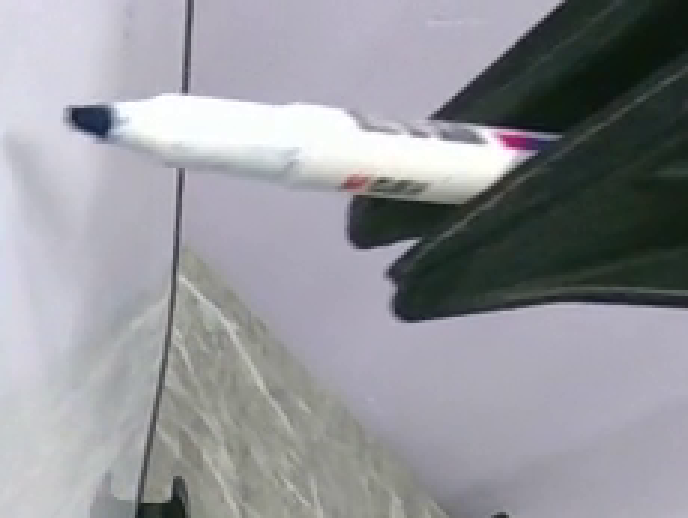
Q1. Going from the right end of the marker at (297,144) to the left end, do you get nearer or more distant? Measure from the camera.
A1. Nearer

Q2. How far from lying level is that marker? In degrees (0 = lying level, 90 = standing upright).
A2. 16 degrees

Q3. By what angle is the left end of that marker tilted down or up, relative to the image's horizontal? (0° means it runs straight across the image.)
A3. 7 degrees up

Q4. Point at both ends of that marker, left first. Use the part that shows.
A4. (66,114) and (543,177)

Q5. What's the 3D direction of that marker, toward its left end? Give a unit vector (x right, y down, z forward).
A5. [-0.73, -0.10, -0.67]

